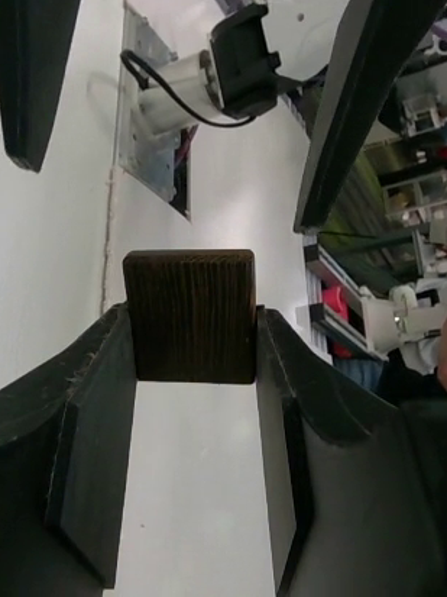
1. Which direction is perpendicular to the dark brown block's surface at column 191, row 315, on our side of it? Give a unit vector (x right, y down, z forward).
(-0.06, 0.44, -0.89)
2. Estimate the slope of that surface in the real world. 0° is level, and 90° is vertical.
75 degrees
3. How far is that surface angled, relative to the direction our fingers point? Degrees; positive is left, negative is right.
5
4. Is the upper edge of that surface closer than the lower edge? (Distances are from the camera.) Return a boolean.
true
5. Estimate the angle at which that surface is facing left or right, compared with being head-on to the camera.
left by 8 degrees
